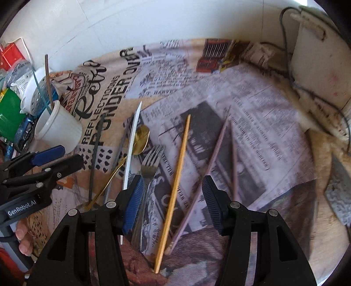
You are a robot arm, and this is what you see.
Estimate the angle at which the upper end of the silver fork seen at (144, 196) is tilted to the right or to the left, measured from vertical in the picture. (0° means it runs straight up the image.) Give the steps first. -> Ends: upper (155, 143); lower (135, 249)
Result: 11 degrees right.
